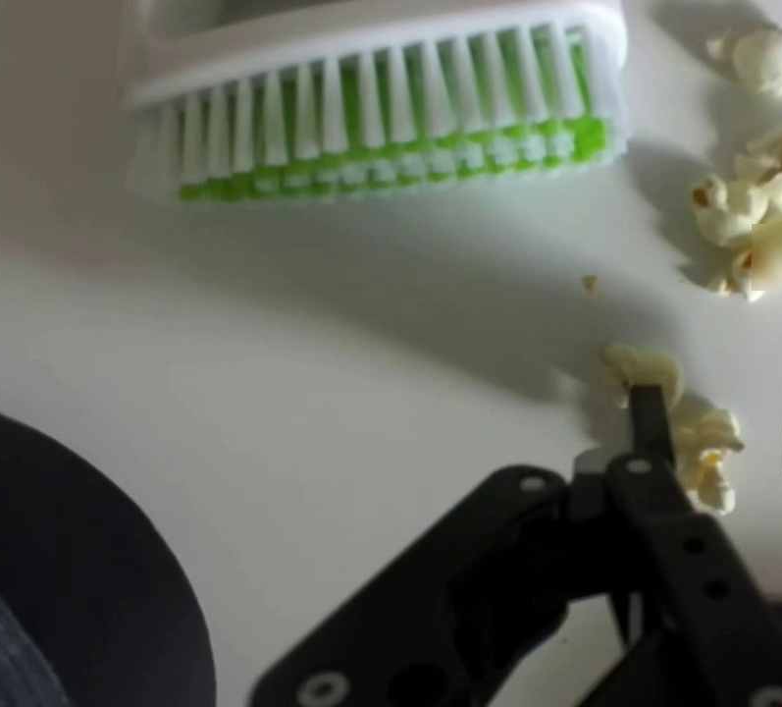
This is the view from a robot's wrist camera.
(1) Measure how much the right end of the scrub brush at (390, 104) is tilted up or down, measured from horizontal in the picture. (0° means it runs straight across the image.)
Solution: 4° up.
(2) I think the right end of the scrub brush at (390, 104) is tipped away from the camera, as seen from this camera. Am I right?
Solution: No.
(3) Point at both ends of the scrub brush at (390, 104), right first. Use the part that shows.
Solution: (627, 86) and (113, 124)
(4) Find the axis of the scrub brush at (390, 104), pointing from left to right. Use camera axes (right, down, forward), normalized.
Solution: (0.95, -0.07, -0.29)
